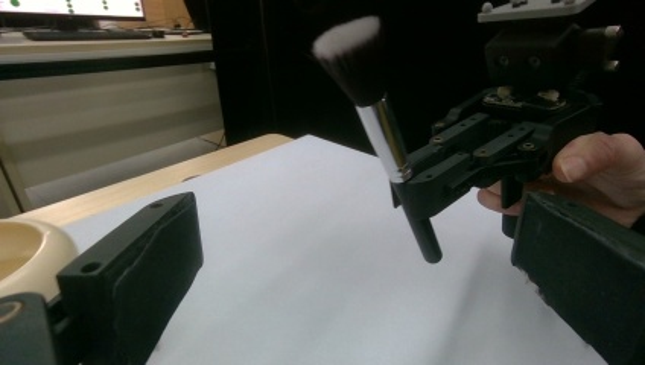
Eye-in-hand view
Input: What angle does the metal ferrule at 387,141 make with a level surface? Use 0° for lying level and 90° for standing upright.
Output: 60°
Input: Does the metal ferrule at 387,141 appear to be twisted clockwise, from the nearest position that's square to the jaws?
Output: no
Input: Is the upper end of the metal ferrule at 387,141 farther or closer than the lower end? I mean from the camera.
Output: closer
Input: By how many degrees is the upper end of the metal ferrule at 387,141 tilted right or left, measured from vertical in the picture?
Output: 22° left
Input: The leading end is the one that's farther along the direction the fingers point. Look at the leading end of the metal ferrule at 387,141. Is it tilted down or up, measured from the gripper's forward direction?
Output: down
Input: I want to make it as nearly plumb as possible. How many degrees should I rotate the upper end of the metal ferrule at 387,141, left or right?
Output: turn it 25° right
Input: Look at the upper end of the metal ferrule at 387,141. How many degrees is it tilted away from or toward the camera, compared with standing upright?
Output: 19° toward
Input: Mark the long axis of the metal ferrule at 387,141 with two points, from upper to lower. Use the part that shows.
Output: 371,100 and 403,181
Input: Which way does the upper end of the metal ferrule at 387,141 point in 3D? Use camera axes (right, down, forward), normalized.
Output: x=-0.42, y=-0.70, z=-0.58
